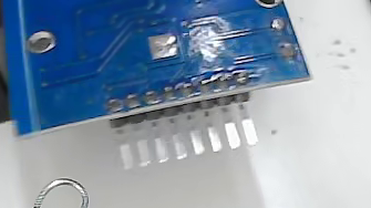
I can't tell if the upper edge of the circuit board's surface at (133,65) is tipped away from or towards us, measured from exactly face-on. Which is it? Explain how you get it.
Normal (right, down, forward): (-0.04, -0.50, -0.87)
Result: away from us
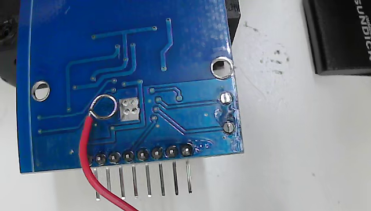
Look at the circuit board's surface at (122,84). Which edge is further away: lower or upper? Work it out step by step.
Normal (right, down, forward): (-0.02, -0.16, -0.99)
Result: the upper edge
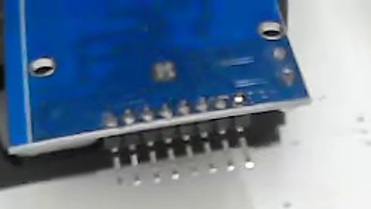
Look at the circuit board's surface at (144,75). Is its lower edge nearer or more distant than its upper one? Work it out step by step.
Normal (right, down, forward): (-0.06, -0.69, -0.72)
Result: nearer
